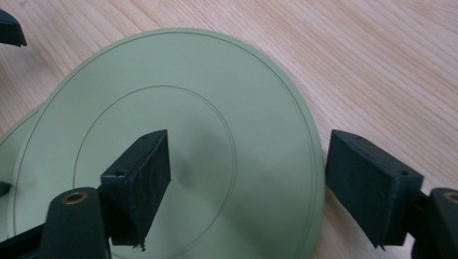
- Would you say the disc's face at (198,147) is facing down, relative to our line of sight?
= No.
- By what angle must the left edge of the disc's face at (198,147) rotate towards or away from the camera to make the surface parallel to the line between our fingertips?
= Turn it 8° towards the camera.
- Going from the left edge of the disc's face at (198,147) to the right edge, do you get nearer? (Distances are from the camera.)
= Yes.
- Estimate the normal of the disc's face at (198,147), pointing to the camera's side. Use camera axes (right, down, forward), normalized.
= (-0.13, -0.25, -0.96)
